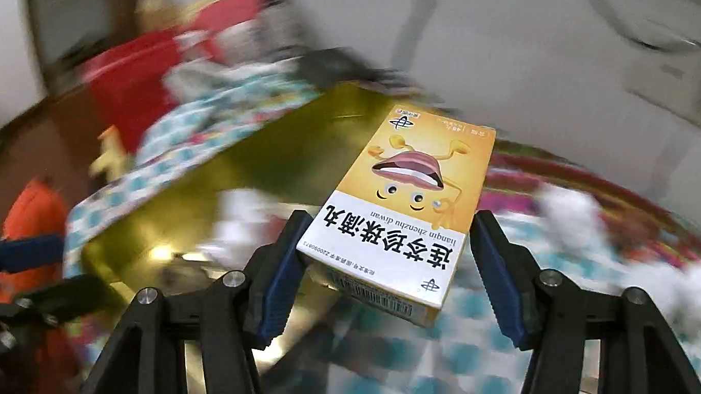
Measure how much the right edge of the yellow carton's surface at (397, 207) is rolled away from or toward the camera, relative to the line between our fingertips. away by 4°
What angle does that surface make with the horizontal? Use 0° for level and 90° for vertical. 10°
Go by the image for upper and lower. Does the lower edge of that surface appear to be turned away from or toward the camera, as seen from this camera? toward
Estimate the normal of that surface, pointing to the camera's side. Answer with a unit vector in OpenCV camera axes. (-0.02, -0.56, -0.83)
